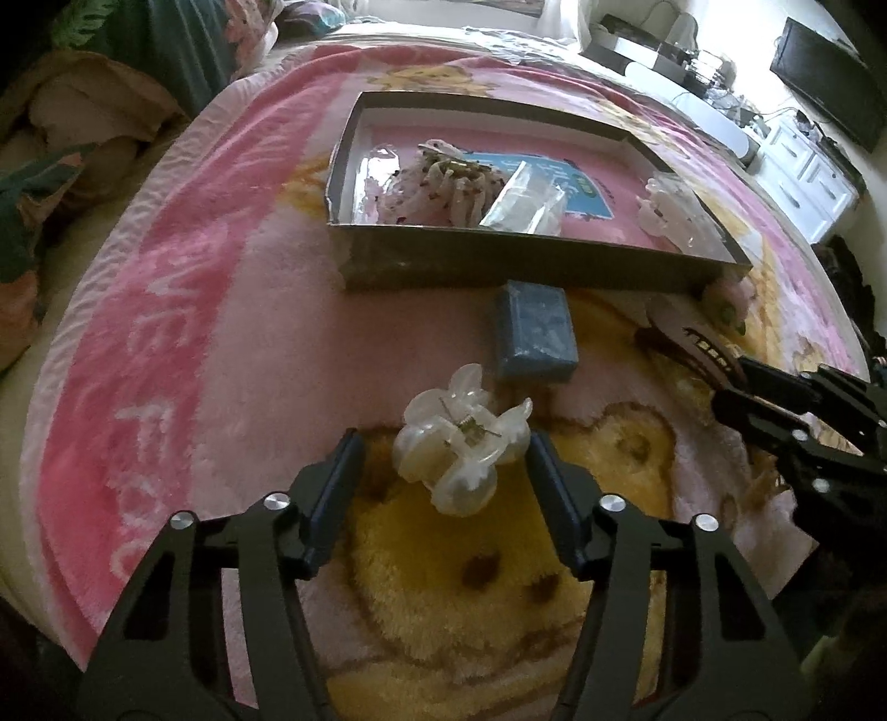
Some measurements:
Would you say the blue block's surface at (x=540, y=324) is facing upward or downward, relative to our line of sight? up
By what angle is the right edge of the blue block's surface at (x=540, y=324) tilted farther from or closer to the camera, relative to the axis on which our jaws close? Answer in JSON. {"direction": "farther", "degrees": 7}
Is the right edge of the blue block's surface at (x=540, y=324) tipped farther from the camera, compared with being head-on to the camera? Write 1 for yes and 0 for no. 1
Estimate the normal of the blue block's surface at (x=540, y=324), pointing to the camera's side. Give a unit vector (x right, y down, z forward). [0.14, -0.51, -0.85]
